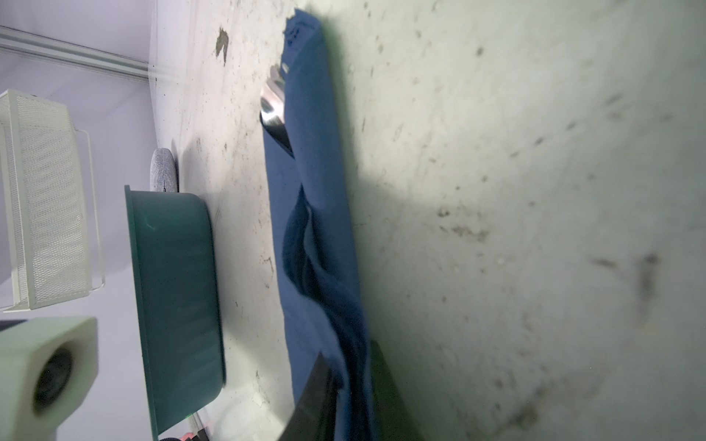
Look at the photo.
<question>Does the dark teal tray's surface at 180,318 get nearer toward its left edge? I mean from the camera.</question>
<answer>Yep.</answer>
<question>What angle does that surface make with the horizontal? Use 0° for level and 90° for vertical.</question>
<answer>79°.</answer>
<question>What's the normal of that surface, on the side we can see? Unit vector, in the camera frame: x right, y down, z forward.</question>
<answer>[0.81, 0.03, -0.59]</answer>
